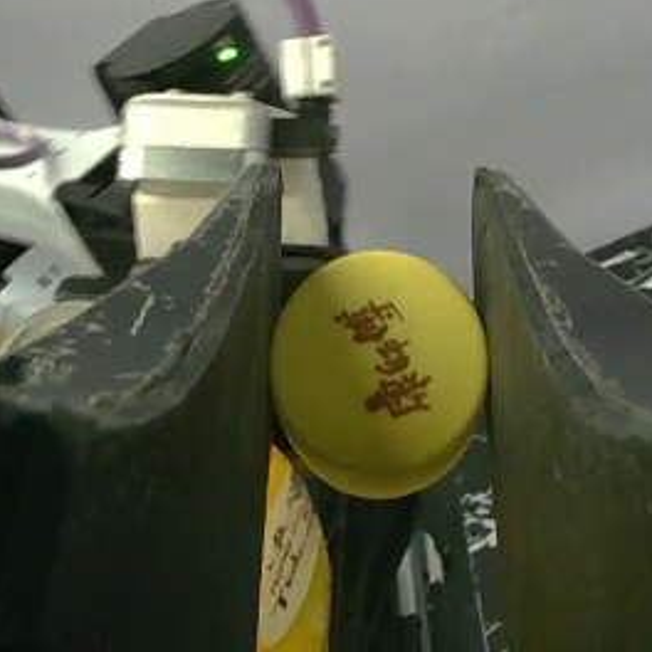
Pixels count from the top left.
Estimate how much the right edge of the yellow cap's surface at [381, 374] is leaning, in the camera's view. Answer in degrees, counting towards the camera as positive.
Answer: 0
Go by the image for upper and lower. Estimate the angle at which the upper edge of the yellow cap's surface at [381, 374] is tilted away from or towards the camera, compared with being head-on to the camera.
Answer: 8 degrees away
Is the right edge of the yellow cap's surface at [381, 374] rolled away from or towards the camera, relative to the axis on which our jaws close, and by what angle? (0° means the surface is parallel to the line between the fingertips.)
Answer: 1 degree away
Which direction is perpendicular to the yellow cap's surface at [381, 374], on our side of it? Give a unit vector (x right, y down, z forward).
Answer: [-0.06, -0.18, -0.98]
